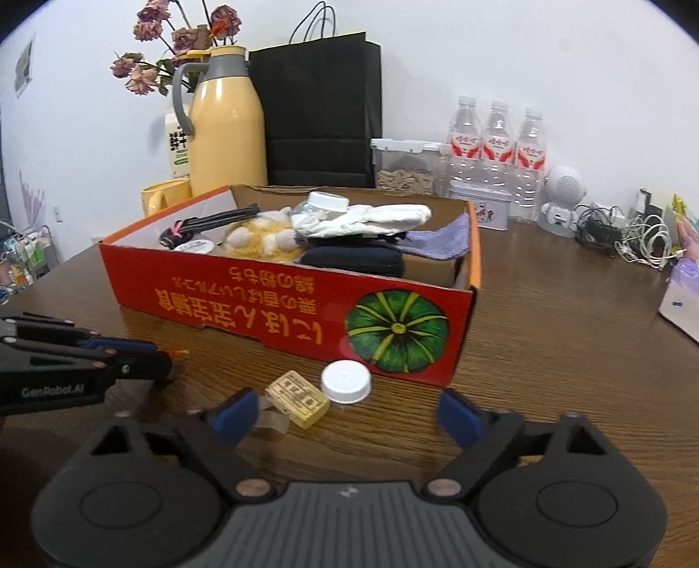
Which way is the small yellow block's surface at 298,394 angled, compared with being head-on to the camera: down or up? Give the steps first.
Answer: Normal (right, down, forward): (0.05, -0.82, -0.57)
Result: Up.
